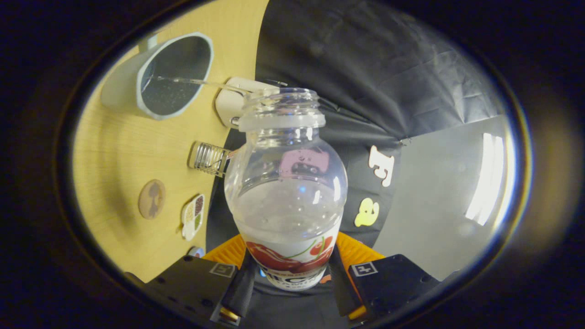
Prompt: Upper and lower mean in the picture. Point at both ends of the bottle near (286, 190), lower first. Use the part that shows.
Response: (300, 290) and (277, 88)

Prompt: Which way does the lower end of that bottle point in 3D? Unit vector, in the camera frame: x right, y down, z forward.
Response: (0.08, 1.00, 0.04)

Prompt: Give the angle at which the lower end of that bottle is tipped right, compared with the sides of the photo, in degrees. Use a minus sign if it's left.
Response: 7

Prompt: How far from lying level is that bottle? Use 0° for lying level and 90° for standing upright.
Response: 18°

